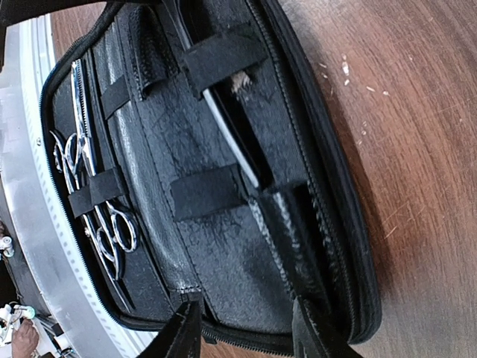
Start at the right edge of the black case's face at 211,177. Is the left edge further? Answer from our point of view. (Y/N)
Y

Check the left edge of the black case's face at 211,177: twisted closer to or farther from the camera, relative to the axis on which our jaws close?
farther from the camera

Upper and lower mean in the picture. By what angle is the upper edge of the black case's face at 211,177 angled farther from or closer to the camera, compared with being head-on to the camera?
closer to the camera by 14°

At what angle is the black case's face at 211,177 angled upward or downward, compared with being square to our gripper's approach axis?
upward by 11°

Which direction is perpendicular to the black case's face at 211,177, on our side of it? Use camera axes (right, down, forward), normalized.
x=-0.49, y=0.21, z=-0.85

